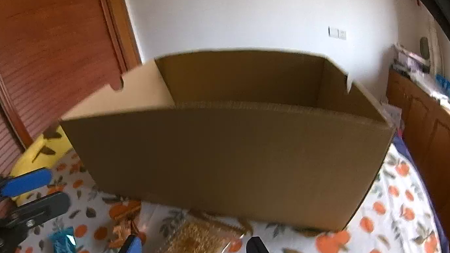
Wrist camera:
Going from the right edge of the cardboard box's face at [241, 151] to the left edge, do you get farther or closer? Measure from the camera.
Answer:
Farther
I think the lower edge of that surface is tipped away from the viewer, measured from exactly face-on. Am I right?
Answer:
Yes
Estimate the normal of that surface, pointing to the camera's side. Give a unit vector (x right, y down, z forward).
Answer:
x=-0.20, y=0.53, z=-0.82
